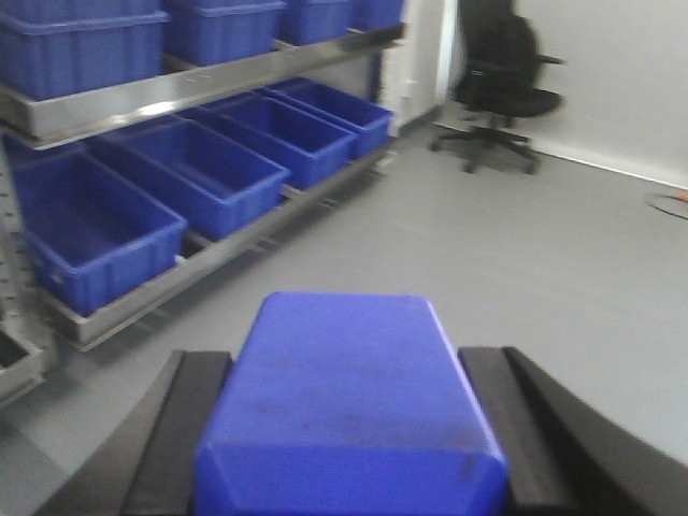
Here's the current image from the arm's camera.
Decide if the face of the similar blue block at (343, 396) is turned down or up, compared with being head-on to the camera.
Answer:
Up.
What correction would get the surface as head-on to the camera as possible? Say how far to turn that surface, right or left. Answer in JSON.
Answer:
{"turn": "none", "degrees": 0}
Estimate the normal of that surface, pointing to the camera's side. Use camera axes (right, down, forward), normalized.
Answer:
(0.00, -0.93, -0.36)
